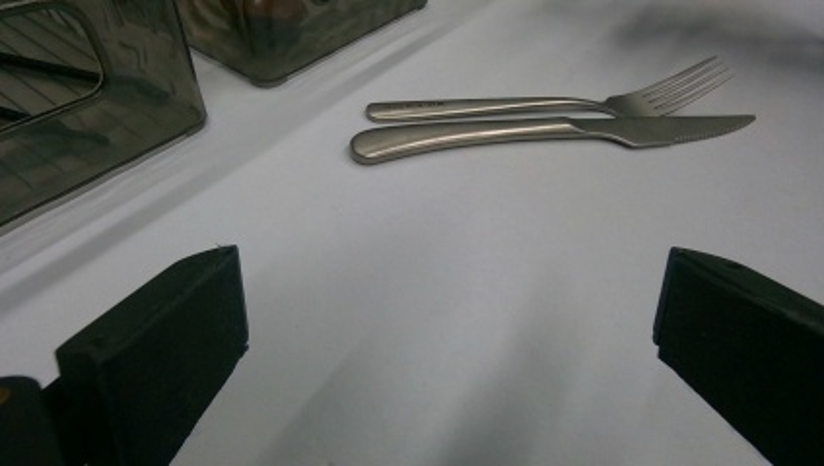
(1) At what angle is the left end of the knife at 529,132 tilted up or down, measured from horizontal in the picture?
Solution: 2 degrees down
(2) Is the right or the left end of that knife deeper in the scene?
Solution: The right end
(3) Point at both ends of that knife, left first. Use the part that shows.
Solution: 351,140 and 754,124
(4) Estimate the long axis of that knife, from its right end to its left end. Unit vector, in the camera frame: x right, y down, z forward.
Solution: [-0.97, 0.09, -0.21]
